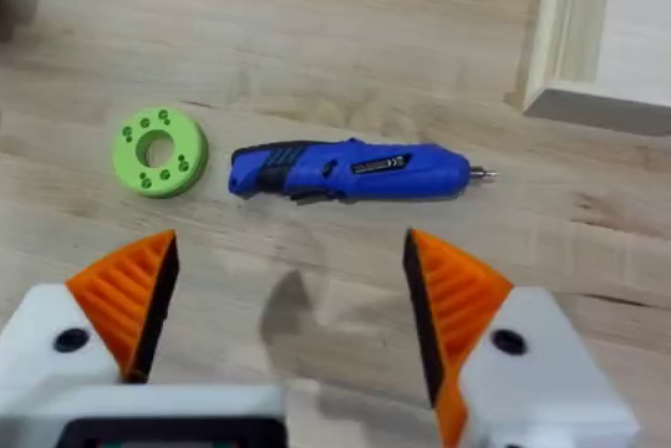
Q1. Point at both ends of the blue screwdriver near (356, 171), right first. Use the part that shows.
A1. (496, 176) and (229, 167)

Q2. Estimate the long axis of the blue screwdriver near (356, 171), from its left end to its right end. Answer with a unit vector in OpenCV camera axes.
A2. (1.00, 0.06, -0.05)

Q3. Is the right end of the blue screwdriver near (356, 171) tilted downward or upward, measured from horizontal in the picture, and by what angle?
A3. Downward by 2 degrees.

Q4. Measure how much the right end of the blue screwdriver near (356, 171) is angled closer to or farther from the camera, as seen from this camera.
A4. 0 degrees.

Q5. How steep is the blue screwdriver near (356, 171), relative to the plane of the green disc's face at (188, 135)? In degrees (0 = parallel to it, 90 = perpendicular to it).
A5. 2 degrees.

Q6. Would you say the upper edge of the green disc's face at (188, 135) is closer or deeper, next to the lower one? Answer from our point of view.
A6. Deeper.

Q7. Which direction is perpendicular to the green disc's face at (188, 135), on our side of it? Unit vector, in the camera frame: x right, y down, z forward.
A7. (-0.01, -0.18, -0.98)

